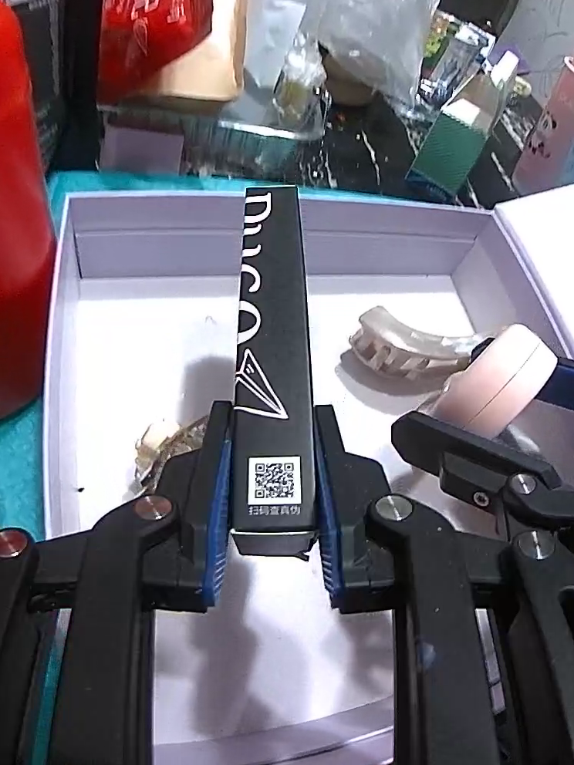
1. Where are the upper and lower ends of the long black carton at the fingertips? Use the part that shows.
column 271, row 187 and column 275, row 555
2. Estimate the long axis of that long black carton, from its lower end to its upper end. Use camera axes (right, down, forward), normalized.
[-0.03, -0.86, 0.51]
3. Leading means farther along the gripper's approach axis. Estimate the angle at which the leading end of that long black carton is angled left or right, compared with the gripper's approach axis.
0 degrees.
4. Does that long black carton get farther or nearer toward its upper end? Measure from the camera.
Farther.
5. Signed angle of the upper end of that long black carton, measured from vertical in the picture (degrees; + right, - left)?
-1
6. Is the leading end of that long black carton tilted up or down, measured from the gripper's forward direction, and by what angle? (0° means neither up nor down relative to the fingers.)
Up by 33 degrees.
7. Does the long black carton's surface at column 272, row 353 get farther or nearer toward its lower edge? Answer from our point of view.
Nearer.
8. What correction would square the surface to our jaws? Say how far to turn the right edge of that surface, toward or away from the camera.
Turn it away from the camera by 3 degrees.
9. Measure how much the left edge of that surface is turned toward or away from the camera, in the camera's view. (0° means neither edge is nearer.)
Away from the camera by 2 degrees.
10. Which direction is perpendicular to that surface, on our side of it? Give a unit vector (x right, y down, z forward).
[0.00, -0.51, -0.86]
